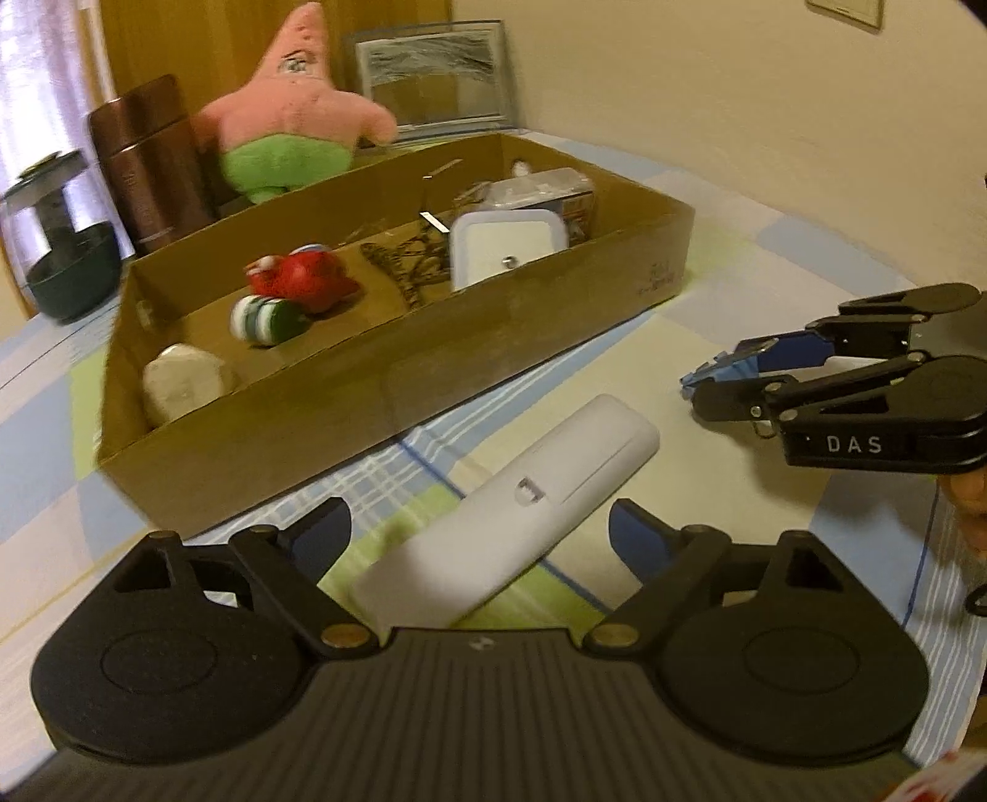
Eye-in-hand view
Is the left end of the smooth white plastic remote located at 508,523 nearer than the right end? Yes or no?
yes

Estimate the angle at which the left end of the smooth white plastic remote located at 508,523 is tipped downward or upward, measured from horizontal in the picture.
39 degrees down

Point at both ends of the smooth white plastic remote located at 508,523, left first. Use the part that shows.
370,627 and 639,409

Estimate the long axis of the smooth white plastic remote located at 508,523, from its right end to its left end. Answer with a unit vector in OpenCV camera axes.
[-0.76, 0.55, -0.34]

